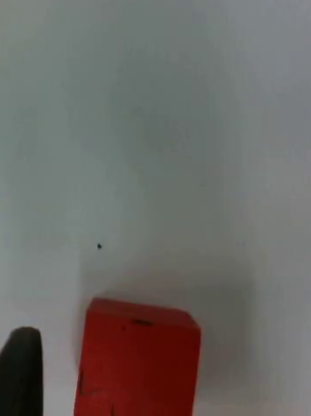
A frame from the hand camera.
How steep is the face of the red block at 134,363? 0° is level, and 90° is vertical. 4°
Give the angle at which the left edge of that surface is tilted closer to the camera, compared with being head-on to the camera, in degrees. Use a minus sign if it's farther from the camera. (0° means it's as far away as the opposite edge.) -2
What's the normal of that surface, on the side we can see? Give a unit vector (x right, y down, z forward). x=0.01, y=-0.14, z=-0.99
